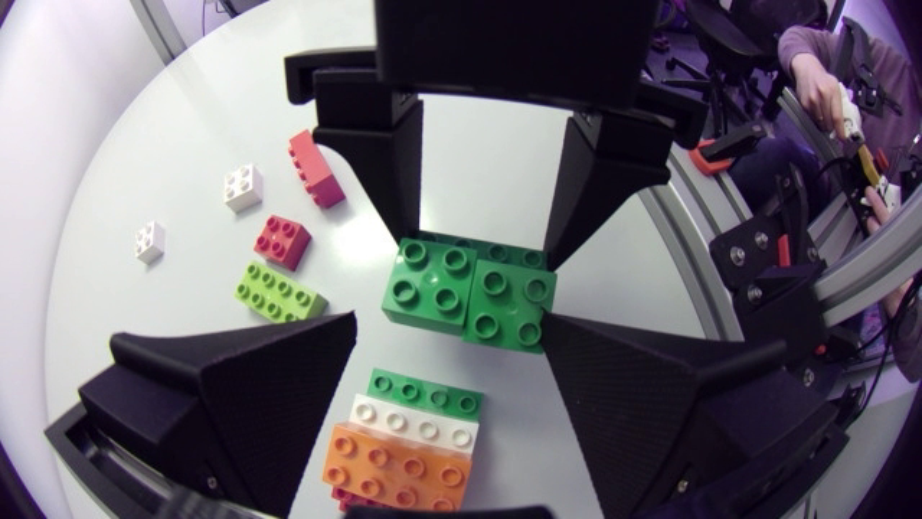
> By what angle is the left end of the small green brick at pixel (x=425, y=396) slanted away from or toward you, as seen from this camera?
Away from me by 7 degrees
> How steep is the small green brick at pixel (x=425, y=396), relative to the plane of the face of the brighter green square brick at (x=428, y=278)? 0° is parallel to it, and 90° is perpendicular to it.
1 degree
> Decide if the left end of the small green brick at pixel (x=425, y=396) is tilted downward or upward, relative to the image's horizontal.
Upward
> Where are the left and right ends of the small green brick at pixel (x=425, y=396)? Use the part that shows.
(x=370, y=380) and (x=480, y=408)
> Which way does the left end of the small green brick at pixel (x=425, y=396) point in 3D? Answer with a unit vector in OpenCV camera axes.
[-0.98, -0.19, 0.10]
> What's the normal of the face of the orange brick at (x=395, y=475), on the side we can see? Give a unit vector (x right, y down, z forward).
[-0.01, -0.41, -0.91]
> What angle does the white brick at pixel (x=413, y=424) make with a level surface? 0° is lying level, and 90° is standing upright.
1 degree
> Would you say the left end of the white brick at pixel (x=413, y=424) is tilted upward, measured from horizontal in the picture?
Yes
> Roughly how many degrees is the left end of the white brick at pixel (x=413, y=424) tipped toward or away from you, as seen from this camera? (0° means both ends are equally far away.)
Away from me by 7 degrees
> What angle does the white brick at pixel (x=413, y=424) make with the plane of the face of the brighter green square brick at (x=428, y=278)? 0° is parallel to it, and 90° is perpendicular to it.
1 degree
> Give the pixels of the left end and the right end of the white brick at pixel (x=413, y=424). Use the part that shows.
(x=351, y=407) and (x=475, y=438)
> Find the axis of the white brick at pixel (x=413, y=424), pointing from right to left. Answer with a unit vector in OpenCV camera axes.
[-0.98, -0.17, 0.09]
